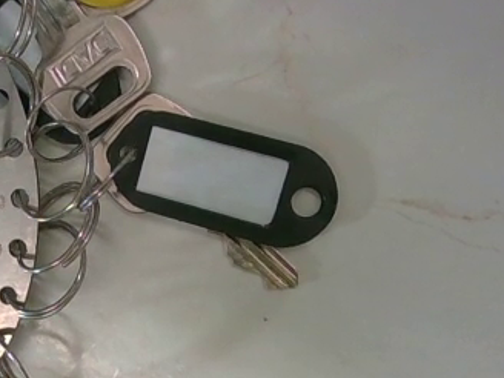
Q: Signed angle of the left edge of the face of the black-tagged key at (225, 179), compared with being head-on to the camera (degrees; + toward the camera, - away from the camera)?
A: -3
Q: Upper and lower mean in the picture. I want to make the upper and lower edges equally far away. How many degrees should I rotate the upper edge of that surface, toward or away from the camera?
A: turn it away from the camera by 2 degrees
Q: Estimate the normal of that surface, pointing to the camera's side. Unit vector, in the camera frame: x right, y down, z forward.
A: [-0.02, 0.06, -1.00]
